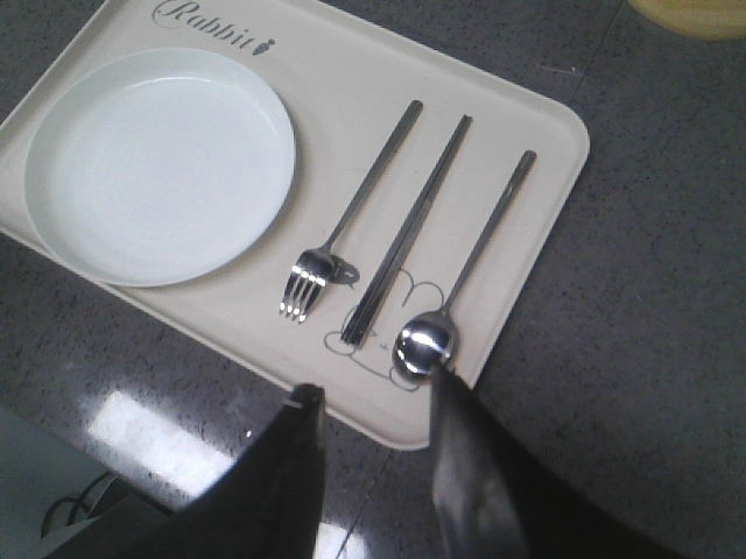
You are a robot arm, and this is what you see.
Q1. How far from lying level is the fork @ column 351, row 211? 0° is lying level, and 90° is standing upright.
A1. 5 degrees

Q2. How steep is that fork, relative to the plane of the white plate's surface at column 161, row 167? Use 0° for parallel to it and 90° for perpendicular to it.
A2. 5 degrees

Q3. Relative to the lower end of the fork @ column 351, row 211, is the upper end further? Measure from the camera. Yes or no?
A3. yes

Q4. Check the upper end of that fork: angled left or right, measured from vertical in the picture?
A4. right

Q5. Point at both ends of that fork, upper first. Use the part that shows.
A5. column 419, row 101 and column 285, row 317

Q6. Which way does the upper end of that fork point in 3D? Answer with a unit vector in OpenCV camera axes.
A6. x=0.47, y=-0.82, z=0.33

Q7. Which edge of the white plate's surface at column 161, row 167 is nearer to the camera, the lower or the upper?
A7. lower

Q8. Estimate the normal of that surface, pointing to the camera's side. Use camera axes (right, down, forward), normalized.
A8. x=-0.03, y=-0.30, z=-0.95

